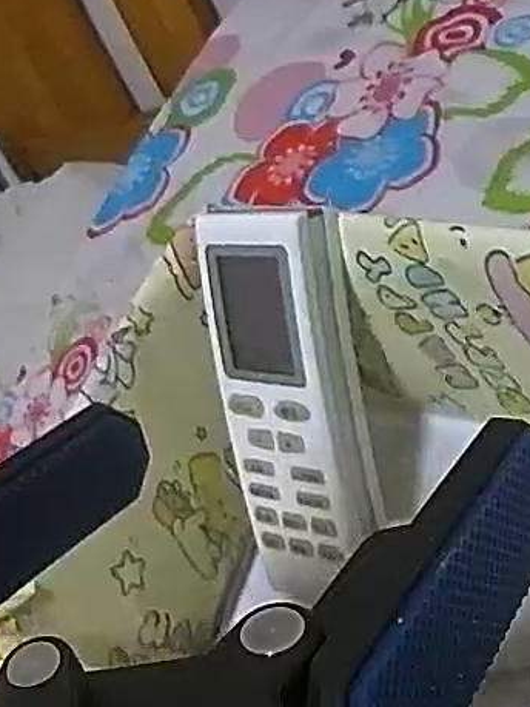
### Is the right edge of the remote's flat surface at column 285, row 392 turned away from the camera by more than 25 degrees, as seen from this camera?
No

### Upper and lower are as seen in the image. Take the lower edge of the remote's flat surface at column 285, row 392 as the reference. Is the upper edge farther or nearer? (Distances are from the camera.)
Nearer

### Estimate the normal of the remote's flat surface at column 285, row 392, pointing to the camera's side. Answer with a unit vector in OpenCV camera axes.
[-0.66, 0.27, -0.70]

